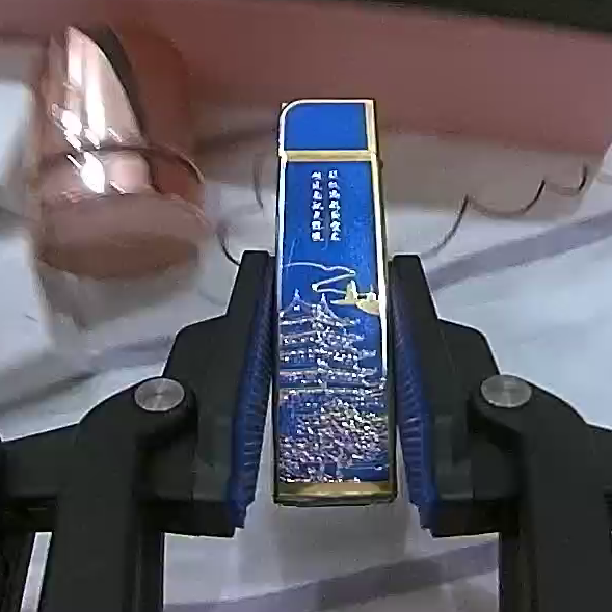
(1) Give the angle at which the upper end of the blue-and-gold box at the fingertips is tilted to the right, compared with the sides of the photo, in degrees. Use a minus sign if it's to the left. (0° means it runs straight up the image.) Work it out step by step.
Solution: Ends: upper <331, 100>; lower <335, 504>
Result: 0
